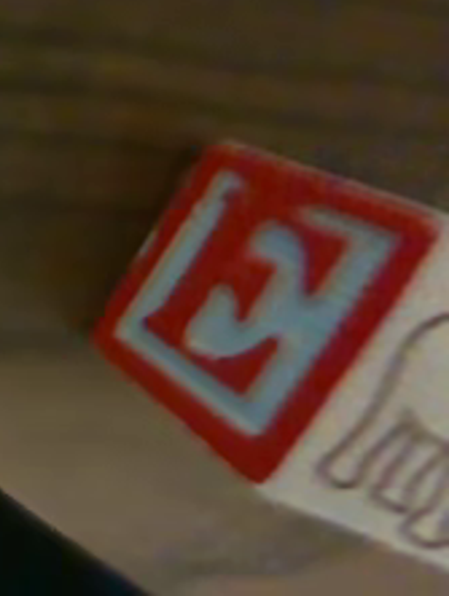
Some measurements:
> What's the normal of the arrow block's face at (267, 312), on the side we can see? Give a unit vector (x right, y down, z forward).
[-0.65, -0.35, -0.68]
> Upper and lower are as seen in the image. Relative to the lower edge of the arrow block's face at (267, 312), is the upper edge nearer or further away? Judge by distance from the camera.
further away
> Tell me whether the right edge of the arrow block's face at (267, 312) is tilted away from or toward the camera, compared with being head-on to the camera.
toward the camera
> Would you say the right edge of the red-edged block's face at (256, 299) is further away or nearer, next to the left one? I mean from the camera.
nearer
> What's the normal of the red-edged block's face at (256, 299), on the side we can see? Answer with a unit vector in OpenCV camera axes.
[-0.65, -0.35, -0.67]
